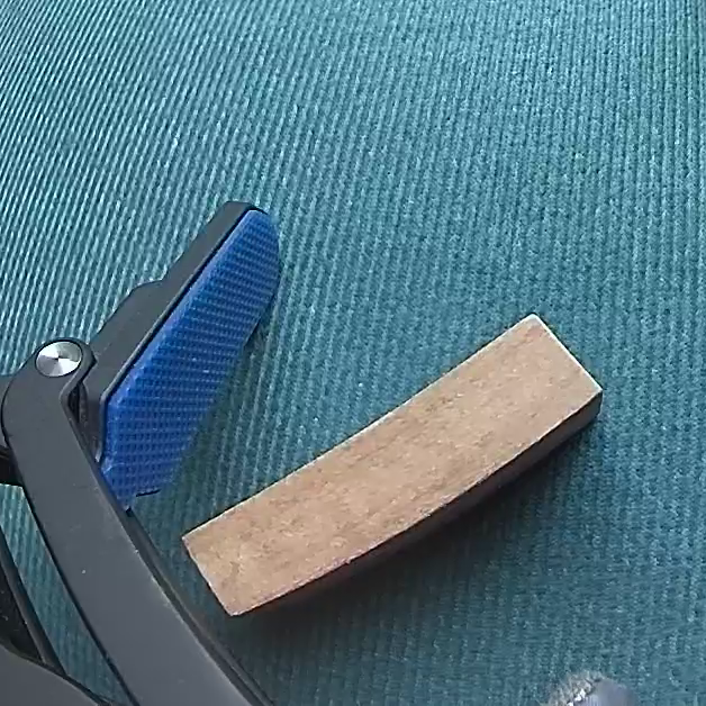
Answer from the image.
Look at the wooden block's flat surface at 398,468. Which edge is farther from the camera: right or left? left
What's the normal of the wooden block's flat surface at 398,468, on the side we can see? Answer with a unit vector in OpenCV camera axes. x=-0.27, y=-0.13, z=-0.95
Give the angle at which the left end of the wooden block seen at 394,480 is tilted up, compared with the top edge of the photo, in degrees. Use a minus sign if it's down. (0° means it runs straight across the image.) -32
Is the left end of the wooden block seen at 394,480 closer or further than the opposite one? further
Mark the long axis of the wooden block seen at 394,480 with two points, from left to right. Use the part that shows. 206,583 and 573,355
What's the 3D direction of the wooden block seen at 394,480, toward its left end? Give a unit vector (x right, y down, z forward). x=-0.82, y=0.56, z=0.15
